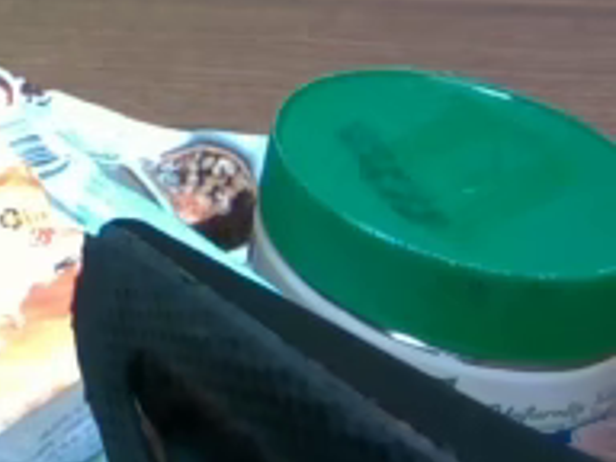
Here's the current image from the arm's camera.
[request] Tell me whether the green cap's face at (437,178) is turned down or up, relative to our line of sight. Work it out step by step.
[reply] Normal (right, down, forward): x=0.16, y=-0.73, z=-0.67
Result: up
